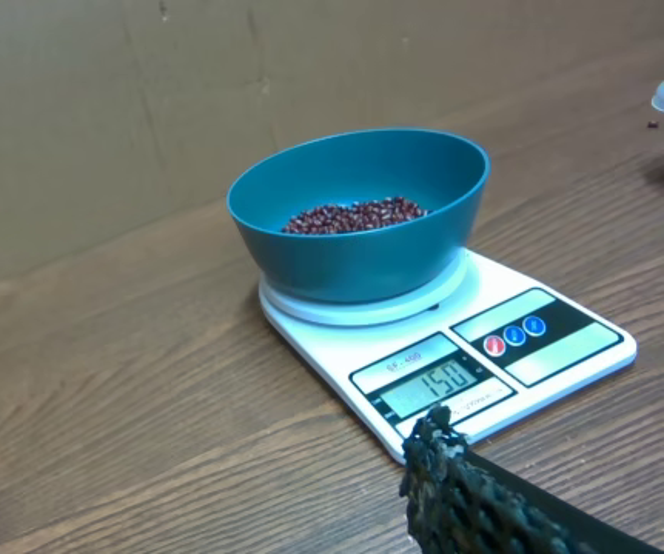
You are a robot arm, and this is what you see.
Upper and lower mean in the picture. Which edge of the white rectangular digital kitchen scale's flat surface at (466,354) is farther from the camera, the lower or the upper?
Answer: Upper
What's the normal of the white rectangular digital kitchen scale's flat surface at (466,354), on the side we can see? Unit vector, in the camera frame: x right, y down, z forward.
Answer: (-0.05, -0.78, -0.63)
